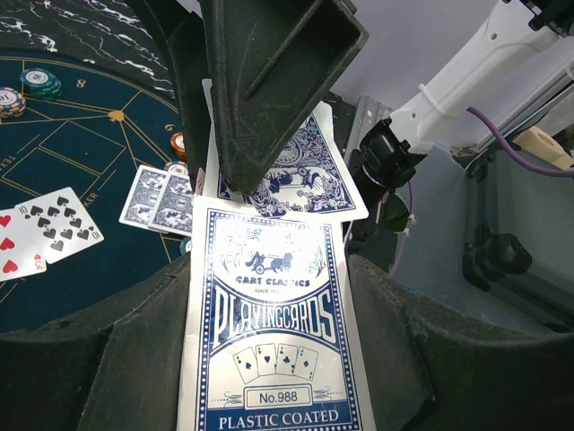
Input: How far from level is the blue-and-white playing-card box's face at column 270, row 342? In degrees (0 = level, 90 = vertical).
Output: 7 degrees.
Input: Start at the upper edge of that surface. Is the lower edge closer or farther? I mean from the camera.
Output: Closer.
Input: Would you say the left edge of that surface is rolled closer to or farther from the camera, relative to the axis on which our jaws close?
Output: Closer.
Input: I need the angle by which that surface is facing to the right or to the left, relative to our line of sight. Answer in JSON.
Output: {"direction": "right", "degrees": 14}
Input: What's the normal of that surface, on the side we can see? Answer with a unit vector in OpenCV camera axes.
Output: x=0.28, y=-0.48, z=-0.83
